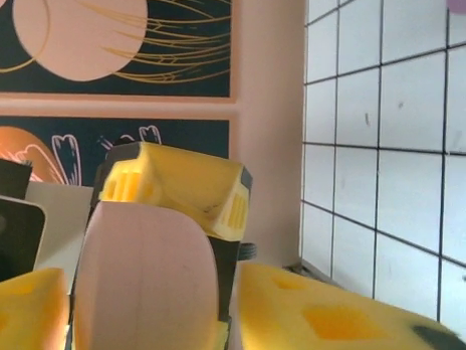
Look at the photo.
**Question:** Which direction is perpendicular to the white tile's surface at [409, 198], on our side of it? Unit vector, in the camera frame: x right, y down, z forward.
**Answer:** x=-0.96, y=0.00, z=-0.26

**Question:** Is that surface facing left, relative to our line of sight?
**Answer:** yep

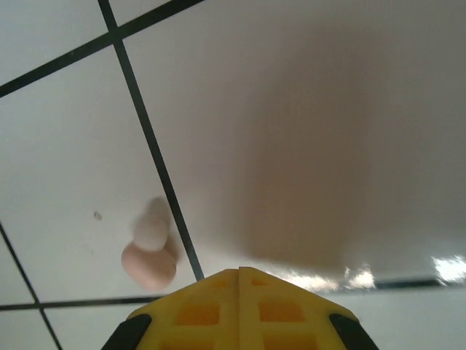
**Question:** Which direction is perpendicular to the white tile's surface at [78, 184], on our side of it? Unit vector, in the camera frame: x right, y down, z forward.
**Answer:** x=-0.29, y=0.27, z=-0.92

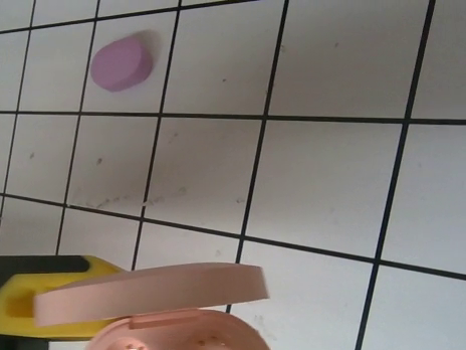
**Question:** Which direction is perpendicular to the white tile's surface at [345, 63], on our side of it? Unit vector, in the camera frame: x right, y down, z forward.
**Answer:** x=-0.31, y=-0.19, z=-0.93

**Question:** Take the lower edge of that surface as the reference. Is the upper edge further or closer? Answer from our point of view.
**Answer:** further

